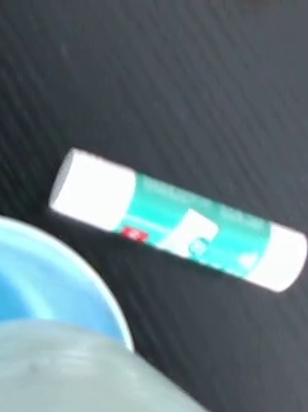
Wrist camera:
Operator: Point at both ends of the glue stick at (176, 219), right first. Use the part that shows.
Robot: (301, 270) and (59, 172)
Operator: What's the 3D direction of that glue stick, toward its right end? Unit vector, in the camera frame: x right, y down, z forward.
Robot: (0.86, 0.38, 0.33)
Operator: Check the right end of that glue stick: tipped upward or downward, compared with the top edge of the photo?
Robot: Down
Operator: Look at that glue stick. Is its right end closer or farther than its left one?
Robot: Farther
